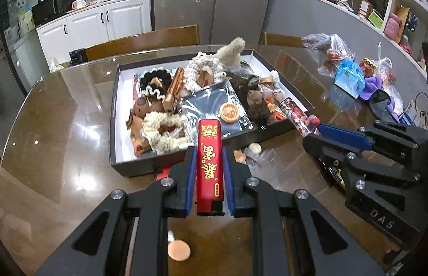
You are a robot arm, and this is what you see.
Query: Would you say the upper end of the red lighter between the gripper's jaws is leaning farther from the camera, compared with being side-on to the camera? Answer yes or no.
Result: yes
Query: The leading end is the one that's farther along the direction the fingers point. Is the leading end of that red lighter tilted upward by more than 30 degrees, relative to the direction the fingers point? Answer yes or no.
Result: yes
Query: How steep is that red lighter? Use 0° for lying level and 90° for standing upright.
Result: 7 degrees
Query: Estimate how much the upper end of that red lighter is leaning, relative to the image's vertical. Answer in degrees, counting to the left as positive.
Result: 1
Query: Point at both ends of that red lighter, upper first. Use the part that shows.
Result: <209, 119> and <210, 215>
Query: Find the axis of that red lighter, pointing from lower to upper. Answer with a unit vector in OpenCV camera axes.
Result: (-0.02, -0.90, 0.44)
